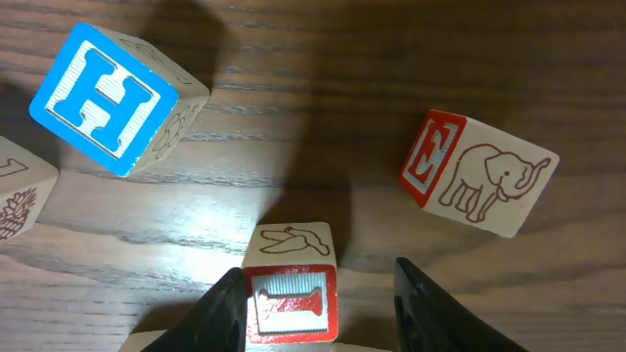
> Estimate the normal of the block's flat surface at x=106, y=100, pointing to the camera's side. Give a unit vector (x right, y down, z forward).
x=0.03, y=0.25, z=-0.97
